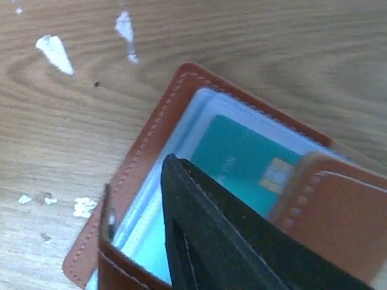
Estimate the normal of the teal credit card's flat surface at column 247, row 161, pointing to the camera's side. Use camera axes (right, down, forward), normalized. [-0.18, 0.05, -0.98]
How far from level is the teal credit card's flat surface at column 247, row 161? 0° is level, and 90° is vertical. 8°
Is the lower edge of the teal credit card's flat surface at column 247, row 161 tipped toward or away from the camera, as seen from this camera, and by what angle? away by 5°
